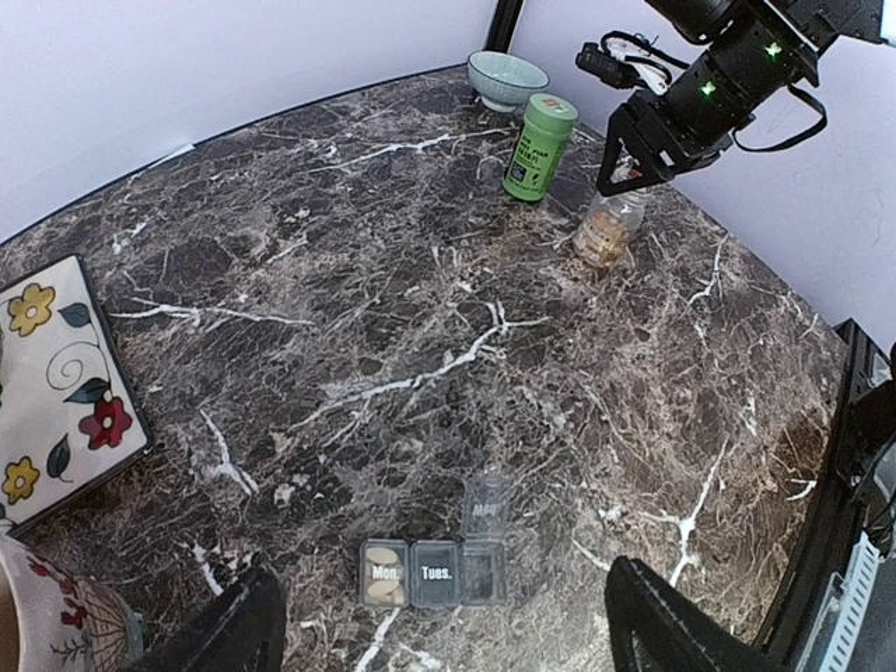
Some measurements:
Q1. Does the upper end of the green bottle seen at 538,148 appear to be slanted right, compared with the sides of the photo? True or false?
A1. True

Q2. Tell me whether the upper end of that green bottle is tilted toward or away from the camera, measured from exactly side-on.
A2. Toward the camera

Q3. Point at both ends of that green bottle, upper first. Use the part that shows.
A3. 557,97 and 519,198

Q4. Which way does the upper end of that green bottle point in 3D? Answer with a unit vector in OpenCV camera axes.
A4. (0.20, -0.58, -0.79)

